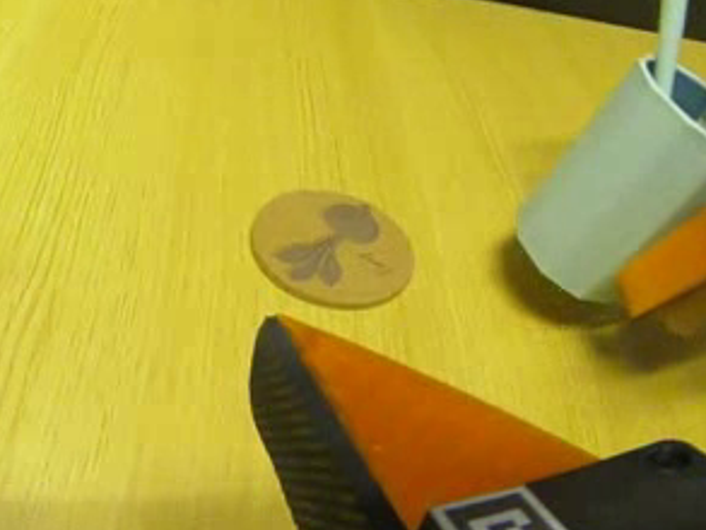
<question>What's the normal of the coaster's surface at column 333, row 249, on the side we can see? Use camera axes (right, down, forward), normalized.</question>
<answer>x=0.34, y=-0.64, z=-0.69</answer>
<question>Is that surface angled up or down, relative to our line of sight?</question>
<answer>up</answer>
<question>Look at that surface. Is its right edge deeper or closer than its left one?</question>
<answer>deeper</answer>
